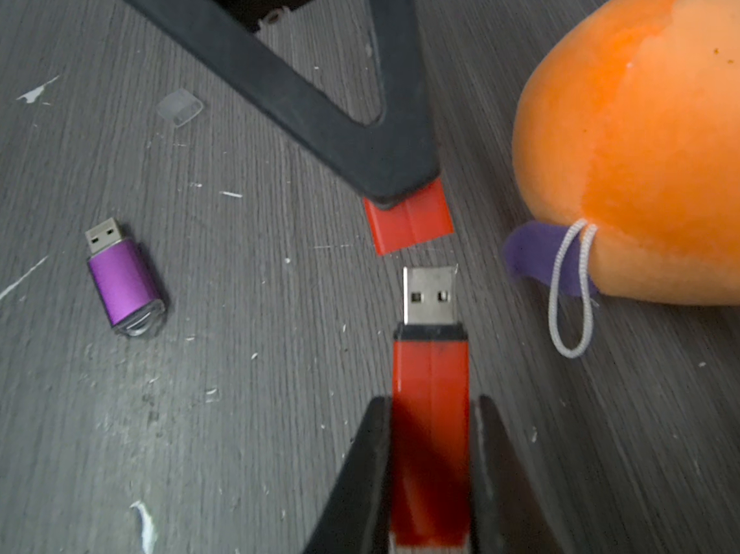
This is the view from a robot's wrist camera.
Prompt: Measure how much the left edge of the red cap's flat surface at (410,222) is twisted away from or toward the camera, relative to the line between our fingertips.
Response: 8° toward

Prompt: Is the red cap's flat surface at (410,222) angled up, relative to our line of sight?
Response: no

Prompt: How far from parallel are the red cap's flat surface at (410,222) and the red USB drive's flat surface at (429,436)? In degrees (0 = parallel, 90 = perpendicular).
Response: 23°

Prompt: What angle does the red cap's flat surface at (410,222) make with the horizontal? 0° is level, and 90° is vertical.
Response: 41°

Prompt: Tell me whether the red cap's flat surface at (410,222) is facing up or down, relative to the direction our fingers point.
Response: up

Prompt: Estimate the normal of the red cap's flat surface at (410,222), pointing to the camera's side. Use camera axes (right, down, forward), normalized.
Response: [-0.01, 0.33, -0.94]

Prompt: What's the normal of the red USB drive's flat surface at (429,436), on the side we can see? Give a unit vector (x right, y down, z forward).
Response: [-0.15, -0.04, -0.99]

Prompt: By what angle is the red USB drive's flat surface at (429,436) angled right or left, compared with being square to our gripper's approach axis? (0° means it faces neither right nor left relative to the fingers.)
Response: 0°

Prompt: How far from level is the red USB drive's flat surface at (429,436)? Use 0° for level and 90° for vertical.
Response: 19°

